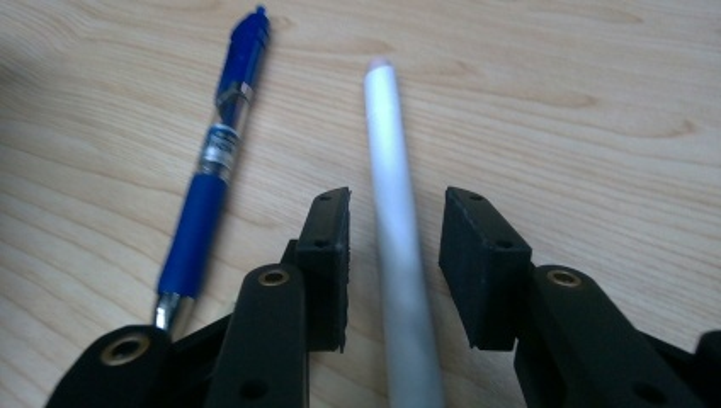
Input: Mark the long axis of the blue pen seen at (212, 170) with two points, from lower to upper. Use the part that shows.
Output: (166, 336) and (259, 6)
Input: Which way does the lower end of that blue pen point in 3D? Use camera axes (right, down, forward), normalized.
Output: (-0.03, 0.87, -0.50)
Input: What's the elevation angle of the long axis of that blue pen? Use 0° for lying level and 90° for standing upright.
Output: 0 deg
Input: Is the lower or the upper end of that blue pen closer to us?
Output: lower
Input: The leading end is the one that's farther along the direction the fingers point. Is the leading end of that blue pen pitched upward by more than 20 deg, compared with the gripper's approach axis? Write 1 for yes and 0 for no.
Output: 1
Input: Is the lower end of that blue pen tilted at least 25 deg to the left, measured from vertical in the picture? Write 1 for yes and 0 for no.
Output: 0
